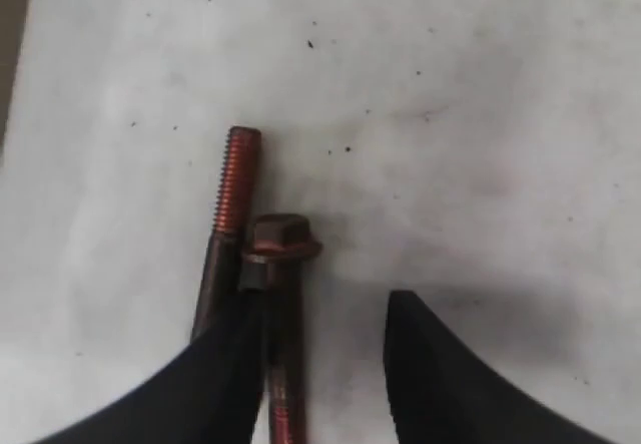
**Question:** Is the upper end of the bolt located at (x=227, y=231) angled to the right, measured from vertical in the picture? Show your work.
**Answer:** Ends: upper (x=249, y=128); lower (x=204, y=341)
Result: yes

